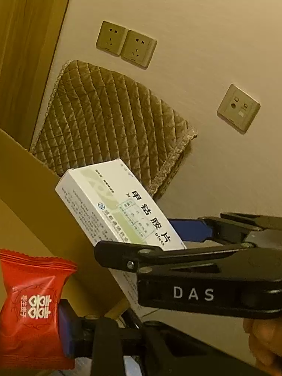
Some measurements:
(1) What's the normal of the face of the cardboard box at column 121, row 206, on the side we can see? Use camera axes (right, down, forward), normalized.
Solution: x=0.60, y=-0.60, z=-0.53
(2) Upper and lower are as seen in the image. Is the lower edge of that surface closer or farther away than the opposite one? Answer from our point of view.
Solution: closer
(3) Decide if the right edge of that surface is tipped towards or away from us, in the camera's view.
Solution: away
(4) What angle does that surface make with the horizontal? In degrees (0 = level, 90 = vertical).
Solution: 11°
